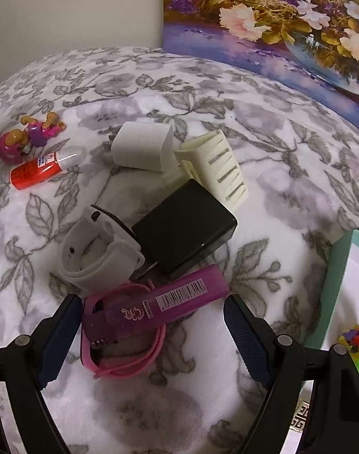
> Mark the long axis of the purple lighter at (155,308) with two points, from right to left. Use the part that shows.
(224,276) and (85,334)
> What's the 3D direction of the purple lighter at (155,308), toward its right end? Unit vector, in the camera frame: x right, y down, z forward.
[0.90, -0.37, 0.23]
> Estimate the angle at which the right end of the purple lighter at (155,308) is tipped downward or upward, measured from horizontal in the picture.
upward by 23°
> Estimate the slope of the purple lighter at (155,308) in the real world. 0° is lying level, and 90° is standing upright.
1°
